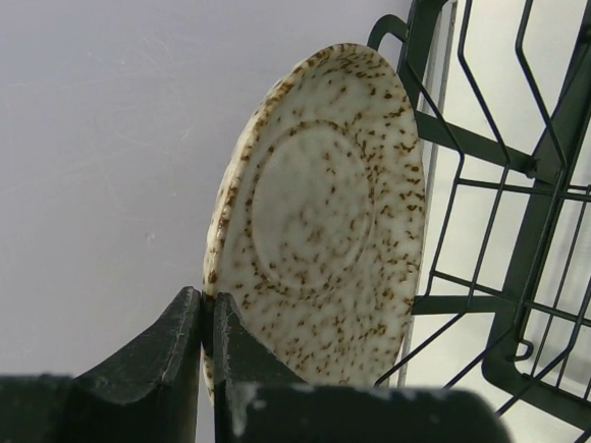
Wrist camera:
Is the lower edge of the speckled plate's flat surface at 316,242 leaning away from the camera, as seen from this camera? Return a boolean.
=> true
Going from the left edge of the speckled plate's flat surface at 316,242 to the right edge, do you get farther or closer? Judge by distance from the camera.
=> farther
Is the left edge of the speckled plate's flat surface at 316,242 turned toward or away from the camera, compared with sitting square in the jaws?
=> toward
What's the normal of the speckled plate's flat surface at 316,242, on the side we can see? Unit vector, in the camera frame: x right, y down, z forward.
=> x=0.65, y=0.16, z=-0.74
